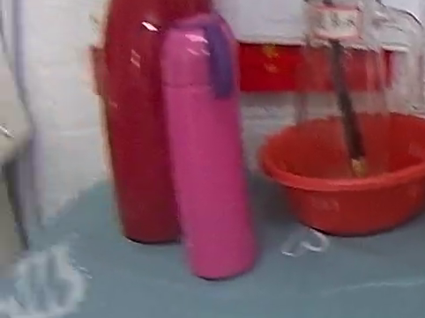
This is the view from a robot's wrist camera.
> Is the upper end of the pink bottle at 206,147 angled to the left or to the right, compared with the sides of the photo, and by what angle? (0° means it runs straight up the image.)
To the left by 8°.
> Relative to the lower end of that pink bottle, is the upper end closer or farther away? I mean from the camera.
Closer.
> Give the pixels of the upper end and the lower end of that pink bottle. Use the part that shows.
195,15 and 231,276
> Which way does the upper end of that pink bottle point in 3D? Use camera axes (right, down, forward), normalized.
(-0.17, -0.92, -0.36)
